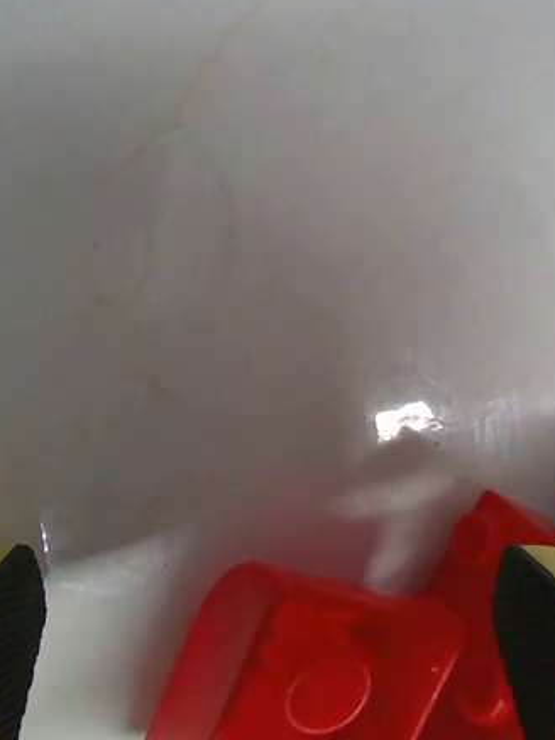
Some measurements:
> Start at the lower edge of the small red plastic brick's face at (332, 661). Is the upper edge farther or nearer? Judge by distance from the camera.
Nearer
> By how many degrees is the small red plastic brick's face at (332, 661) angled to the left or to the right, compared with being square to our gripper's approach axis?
Right by 16 degrees
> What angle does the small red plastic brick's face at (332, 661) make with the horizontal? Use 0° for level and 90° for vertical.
3 degrees
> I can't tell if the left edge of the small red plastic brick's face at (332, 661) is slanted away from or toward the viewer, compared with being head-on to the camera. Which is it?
Toward
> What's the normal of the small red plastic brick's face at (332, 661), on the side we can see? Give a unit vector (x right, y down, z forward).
x=0.28, y=0.25, z=-0.93
